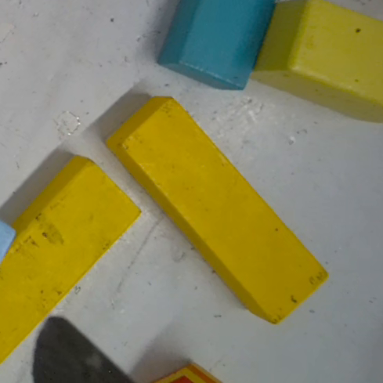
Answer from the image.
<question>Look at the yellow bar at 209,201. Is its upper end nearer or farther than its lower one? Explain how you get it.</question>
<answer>Ends: upper 132,112; lower 304,310
Axis, lower to upper (right, down, forward): x=-0.52, y=-0.71, z=-0.48
Result: Nearer</answer>
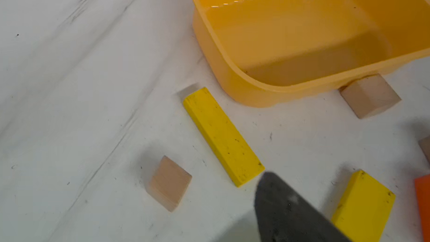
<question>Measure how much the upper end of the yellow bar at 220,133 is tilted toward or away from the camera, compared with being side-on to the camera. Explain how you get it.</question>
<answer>Ends: upper 193,92; lower 251,179
Axis, lower to upper (right, down, forward): x=-0.55, y=-0.82, z=0.16
Result: 7 degrees away</answer>
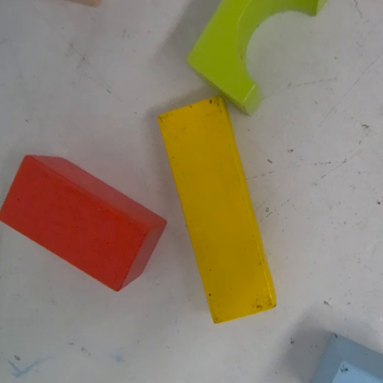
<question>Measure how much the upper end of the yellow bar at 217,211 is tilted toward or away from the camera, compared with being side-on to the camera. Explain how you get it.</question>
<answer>Ends: upper 187,105; lower 247,316
Axis, lower to upper (right, down, forward): x=-0.29, y=-0.96, z=-0.01
Result: 4 degrees toward</answer>
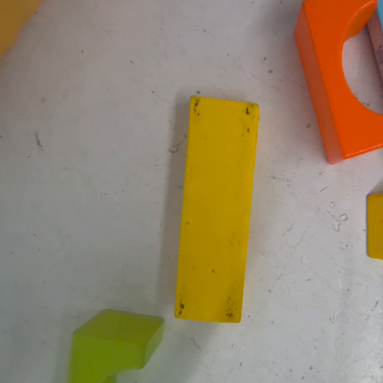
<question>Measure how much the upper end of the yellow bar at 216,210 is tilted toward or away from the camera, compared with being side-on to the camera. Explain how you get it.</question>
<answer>Ends: upper 225,100; lower 207,321
Axis, lower to upper (right, down, forward): x=0.08, y=-1.00, z=-0.03
Result: 5 degrees toward</answer>
